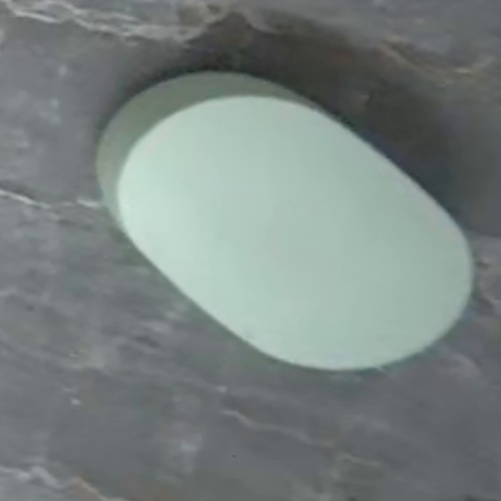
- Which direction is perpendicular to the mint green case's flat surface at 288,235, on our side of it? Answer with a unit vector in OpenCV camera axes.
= [0.24, 0.36, -0.90]
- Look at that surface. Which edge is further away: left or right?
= Right
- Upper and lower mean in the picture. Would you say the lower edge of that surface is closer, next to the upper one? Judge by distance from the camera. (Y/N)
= N
